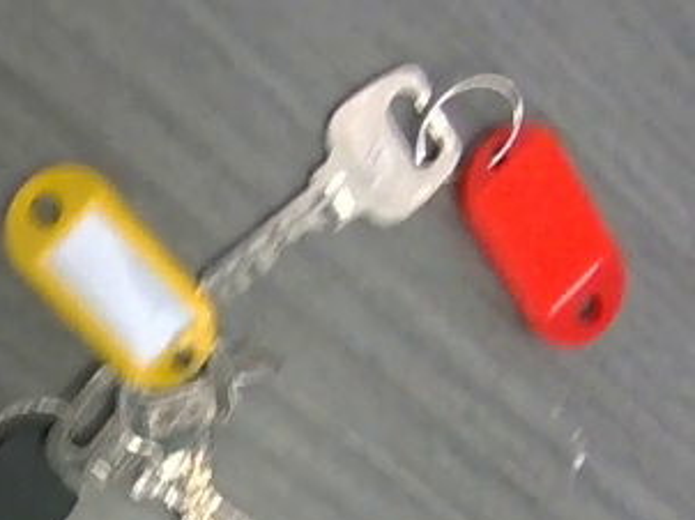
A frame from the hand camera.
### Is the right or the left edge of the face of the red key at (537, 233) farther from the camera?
The right edge.

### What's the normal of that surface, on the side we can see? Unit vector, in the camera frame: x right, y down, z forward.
(0.45, 0.09, -0.89)

